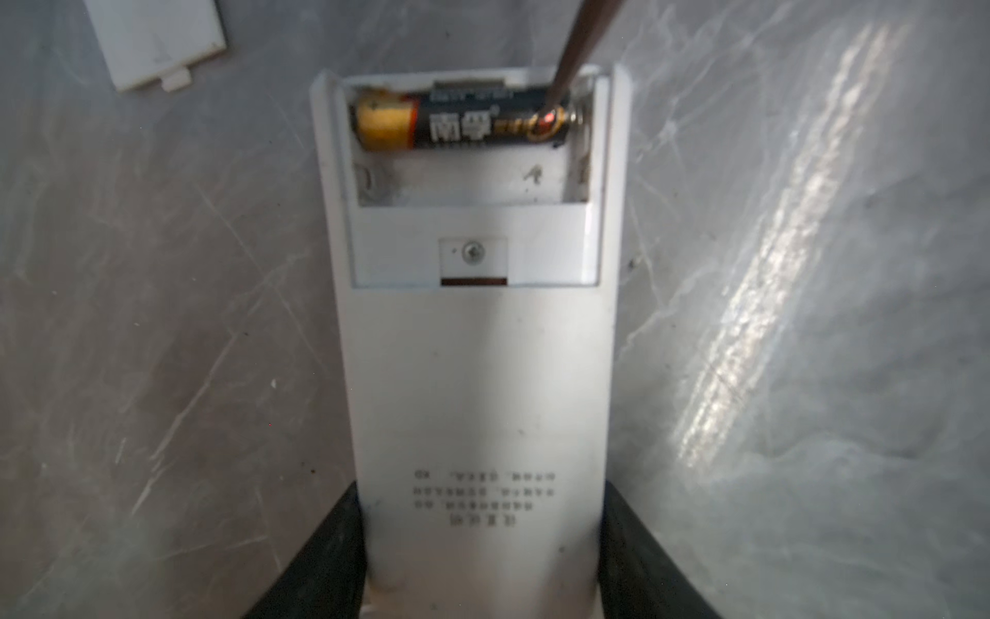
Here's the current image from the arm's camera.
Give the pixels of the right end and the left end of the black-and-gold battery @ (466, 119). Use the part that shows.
(577, 116) and (351, 122)
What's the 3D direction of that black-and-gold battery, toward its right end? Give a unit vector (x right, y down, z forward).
x=1.00, y=0.02, z=-0.04
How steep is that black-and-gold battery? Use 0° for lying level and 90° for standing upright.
12 deg
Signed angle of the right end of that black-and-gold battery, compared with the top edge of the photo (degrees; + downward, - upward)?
-1
